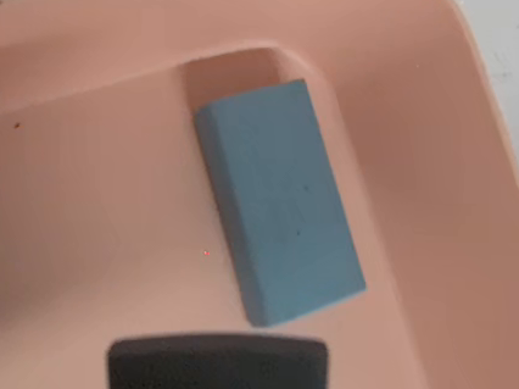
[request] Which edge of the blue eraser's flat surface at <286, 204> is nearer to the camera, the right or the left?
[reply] The left edge.
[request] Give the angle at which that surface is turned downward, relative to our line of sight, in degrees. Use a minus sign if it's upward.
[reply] -8
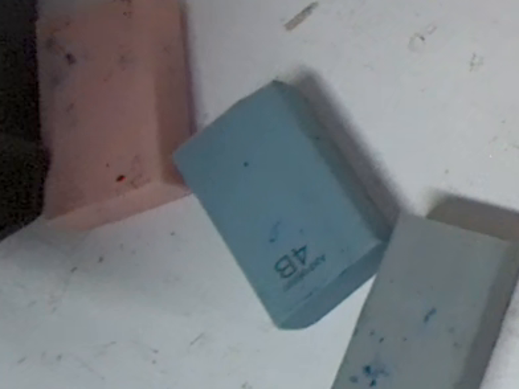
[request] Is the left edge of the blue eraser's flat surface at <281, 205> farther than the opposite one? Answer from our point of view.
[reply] Yep.
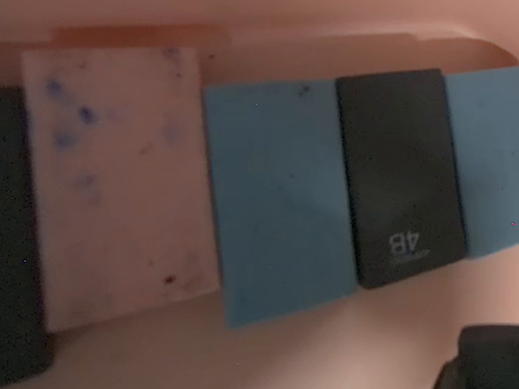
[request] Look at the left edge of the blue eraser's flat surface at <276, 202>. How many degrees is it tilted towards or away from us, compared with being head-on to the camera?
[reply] 4 degrees towards us.
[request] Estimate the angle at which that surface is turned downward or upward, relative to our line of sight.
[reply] 5 degrees downward.
